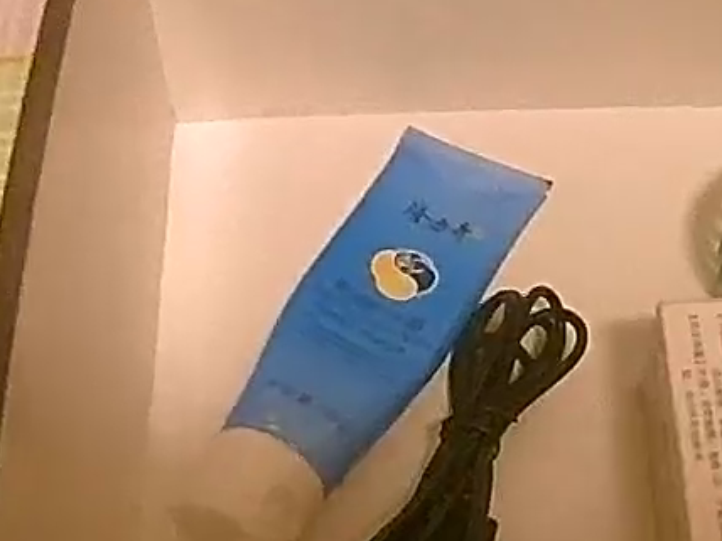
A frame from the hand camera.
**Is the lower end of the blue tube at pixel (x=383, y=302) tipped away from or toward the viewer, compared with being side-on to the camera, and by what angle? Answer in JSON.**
{"direction": "toward", "degrees": 41}

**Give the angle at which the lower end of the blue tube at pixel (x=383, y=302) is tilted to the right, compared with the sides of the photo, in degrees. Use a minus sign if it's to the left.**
-31

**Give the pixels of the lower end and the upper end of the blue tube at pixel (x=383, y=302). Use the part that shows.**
(x=284, y=464) and (x=483, y=140)

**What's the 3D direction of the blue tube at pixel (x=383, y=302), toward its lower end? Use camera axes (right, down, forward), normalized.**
x=-0.41, y=0.64, z=-0.65

